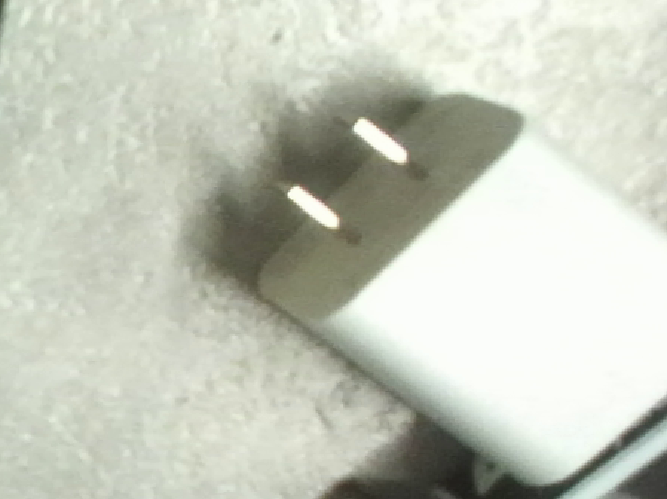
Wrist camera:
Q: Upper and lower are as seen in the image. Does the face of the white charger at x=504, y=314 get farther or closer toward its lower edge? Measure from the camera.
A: farther
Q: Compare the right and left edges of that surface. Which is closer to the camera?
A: the left edge
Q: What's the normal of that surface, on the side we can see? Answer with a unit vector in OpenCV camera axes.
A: x=0.46, y=0.31, z=-0.83
